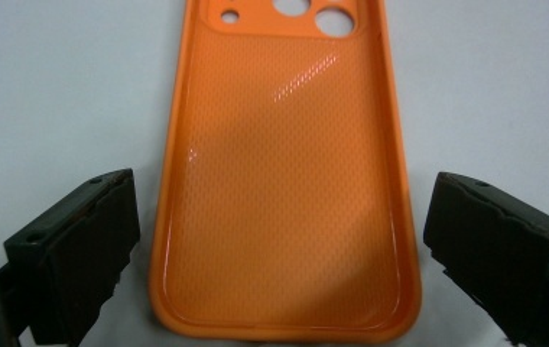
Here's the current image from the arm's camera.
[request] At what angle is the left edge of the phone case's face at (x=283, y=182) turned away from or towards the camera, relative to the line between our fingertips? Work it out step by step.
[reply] Normal (right, down, forward): (0.09, -0.34, -0.94)
Line between the fingertips: (1.00, 0.00, 0.07)
Result: Towards the camera by 1 deg
